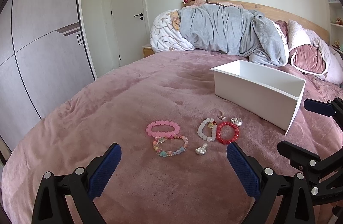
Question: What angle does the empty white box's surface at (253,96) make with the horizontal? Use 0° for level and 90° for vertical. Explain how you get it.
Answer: Normal (right, down, forward): x=-0.84, y=0.49, z=-0.24
Up: x=-0.05, y=-0.78, z=-0.62
Result: 79°

